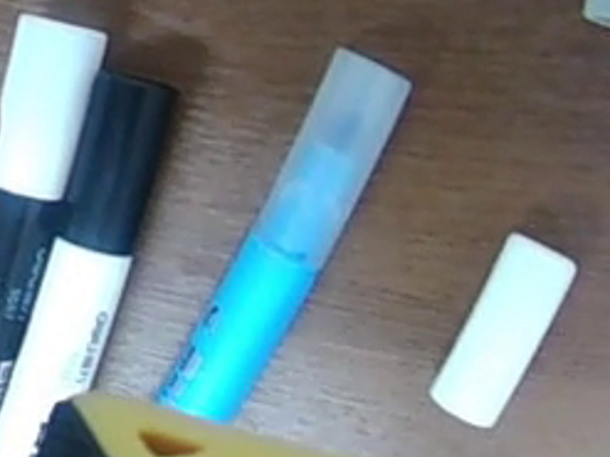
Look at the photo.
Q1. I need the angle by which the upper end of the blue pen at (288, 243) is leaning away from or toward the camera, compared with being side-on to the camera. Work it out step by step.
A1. Ends: upper (376, 63); lower (186, 416)
Axis, lower to upper (right, down, forward): x=0.46, y=-0.88, z=-0.09
Result: toward by 6 deg

